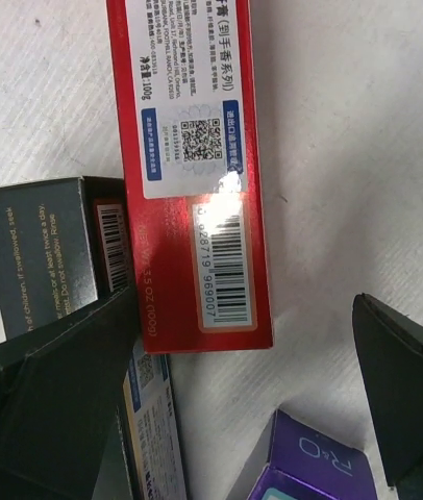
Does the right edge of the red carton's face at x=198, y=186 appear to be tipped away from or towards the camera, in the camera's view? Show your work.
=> Normal (right, down, forward): [-0.21, 0.12, -0.97]
Result: Towards.
